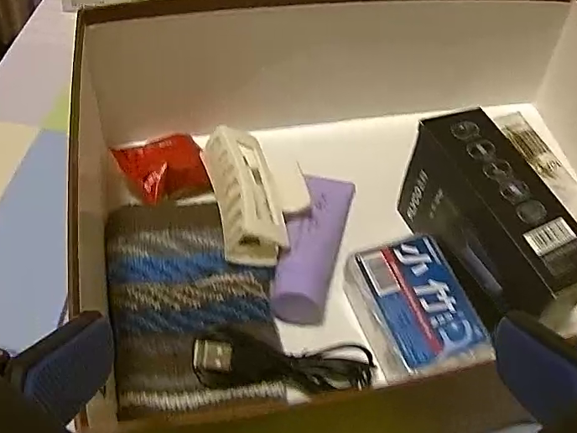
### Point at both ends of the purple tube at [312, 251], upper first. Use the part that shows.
[337, 179] and [288, 322]

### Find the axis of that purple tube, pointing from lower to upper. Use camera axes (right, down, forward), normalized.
(0.26, -0.65, 0.72)

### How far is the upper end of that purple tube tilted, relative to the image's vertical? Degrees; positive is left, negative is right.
-19

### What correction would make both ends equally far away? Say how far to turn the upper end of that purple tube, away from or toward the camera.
Turn it toward the camera by 44°.

